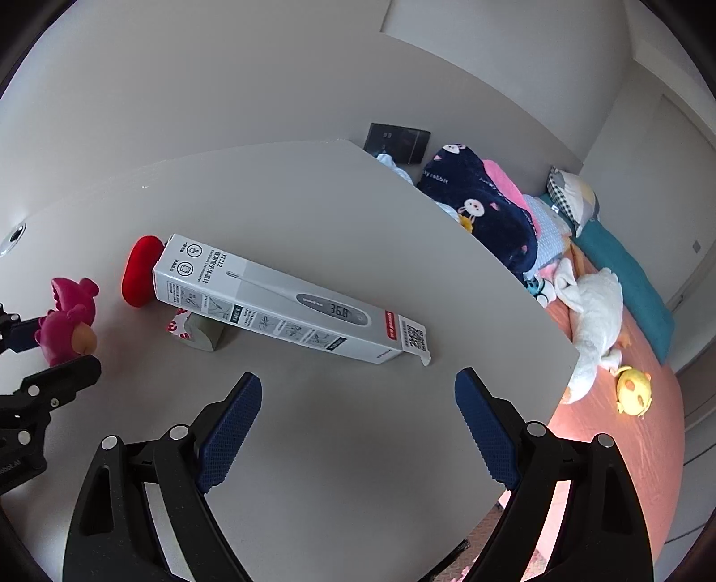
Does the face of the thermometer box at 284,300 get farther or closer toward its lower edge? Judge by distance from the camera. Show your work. Normal (right, down, forward): (0.52, -0.53, -0.67)
Result: Closer
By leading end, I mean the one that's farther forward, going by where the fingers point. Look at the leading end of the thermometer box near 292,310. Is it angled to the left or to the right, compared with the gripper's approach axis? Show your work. Ends: right 433,351; left 155,264
Axis, left to right (right, down, forward): (0.86, 0.31, 0.40)
Fingers: (0.00, -0.22, 0.98)
Result: To the right
